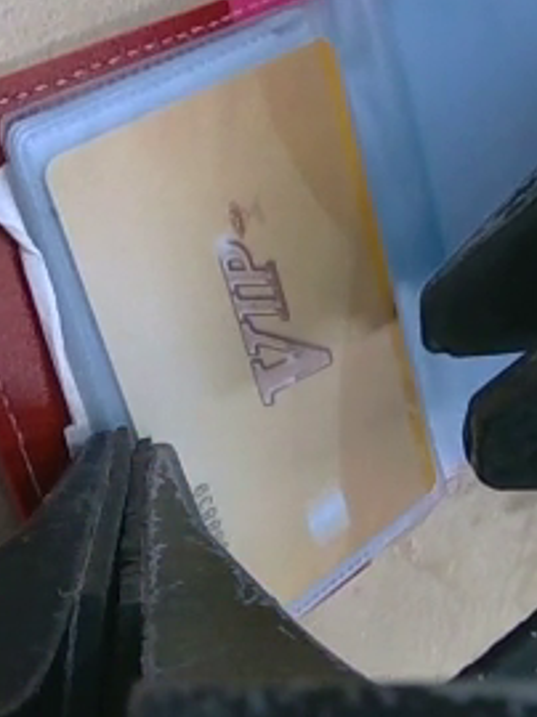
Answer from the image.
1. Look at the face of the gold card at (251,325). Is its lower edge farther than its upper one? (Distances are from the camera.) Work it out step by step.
Normal (right, down, forward): [0.65, 0.13, -0.75]
Result: Yes
